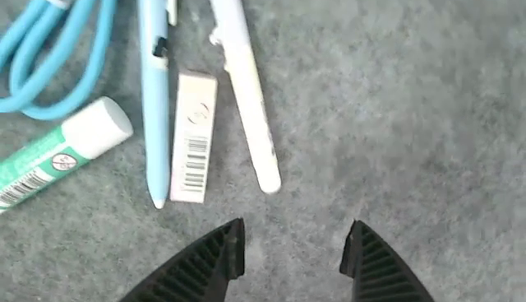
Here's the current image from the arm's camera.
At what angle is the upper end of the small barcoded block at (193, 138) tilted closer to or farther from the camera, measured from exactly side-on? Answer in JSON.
{"direction": "closer", "degrees": 16}

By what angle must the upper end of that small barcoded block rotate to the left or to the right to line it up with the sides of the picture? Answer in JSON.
{"turn": "left", "degrees": 7}

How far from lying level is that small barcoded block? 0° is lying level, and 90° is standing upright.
1°

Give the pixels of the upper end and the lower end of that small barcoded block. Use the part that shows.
(200, 73) and (185, 202)

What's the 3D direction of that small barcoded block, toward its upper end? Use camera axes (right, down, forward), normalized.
(0.17, -0.95, -0.28)

